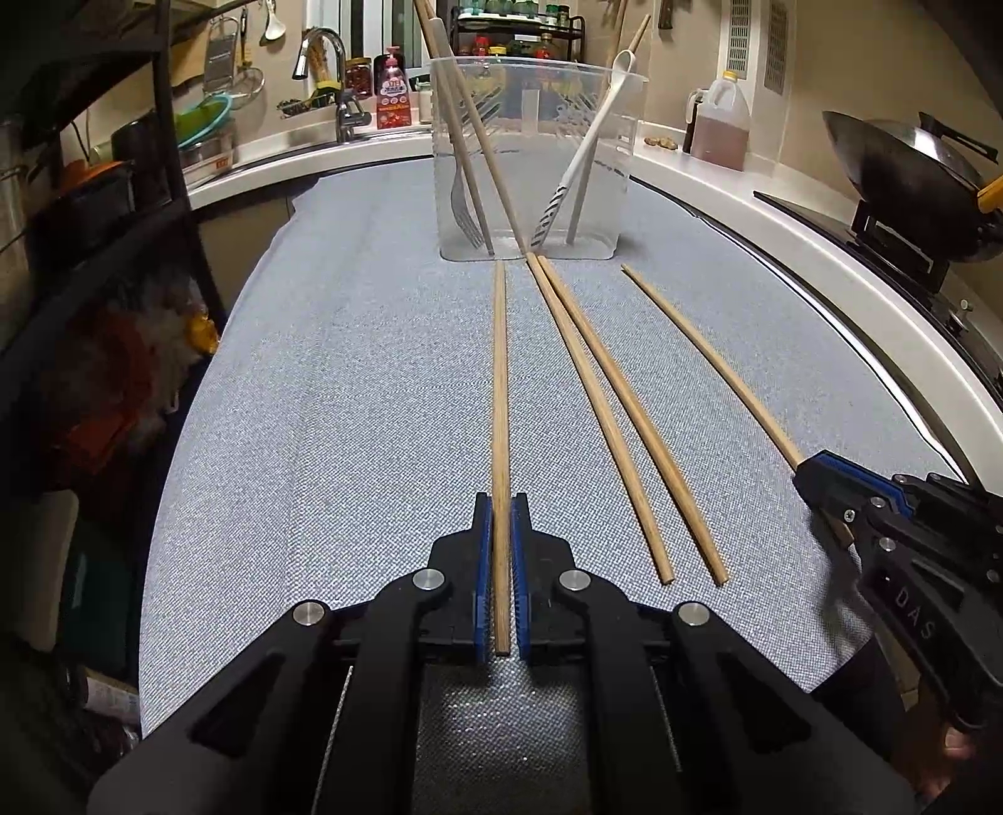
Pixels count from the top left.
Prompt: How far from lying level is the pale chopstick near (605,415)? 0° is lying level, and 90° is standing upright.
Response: 1°

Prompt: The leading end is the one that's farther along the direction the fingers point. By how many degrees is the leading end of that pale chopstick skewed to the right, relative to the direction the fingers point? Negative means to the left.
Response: -9

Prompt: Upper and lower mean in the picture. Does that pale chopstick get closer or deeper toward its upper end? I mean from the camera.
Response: deeper

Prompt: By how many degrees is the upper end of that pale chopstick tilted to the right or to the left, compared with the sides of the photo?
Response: 23° left

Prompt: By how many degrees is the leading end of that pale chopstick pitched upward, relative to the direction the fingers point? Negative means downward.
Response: 30

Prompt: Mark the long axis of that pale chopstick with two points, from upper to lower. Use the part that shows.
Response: (528,253) and (668,582)

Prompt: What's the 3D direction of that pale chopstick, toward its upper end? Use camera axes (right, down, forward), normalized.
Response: x=-0.13, y=-0.71, z=0.70

